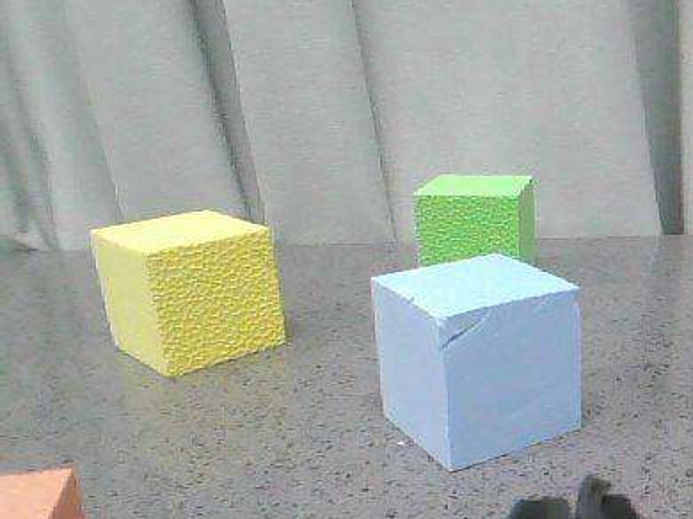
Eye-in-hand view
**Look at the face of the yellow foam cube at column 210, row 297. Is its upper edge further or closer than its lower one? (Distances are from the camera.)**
closer

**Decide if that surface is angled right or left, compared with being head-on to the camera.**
right

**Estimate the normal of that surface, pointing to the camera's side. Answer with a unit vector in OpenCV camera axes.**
[0.54, 0.18, -0.82]

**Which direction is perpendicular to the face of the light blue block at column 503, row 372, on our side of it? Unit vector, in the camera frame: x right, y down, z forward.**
[0.36, 0.20, -0.91]

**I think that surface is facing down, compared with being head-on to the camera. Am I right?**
yes

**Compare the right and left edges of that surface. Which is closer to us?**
left

